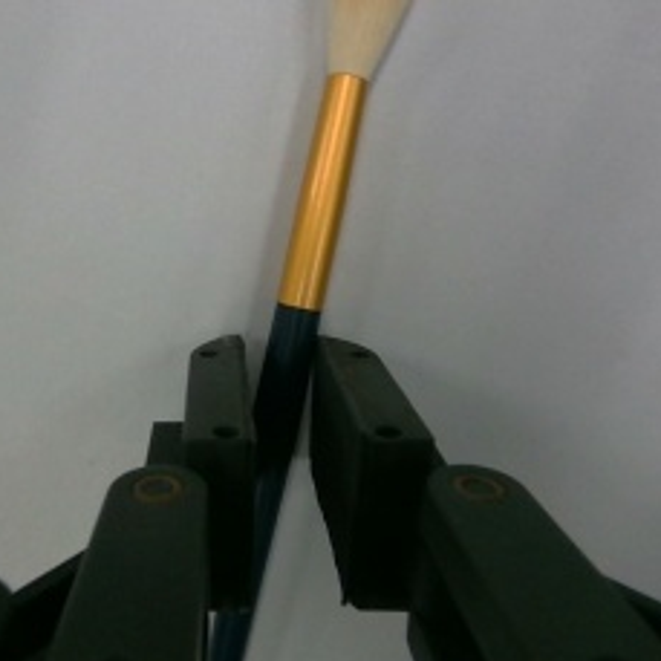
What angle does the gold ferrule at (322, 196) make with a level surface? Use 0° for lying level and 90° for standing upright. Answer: 1 degree.
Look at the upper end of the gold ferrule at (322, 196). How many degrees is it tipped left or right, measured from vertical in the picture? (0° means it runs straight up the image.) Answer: Right by 12 degrees.
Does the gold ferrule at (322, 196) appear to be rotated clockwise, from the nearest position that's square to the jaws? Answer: Yes.
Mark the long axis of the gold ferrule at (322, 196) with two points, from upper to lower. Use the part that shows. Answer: (348, 75) and (299, 307)
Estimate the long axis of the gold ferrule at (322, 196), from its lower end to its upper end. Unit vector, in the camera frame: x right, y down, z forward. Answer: (0.21, -0.97, -0.14)
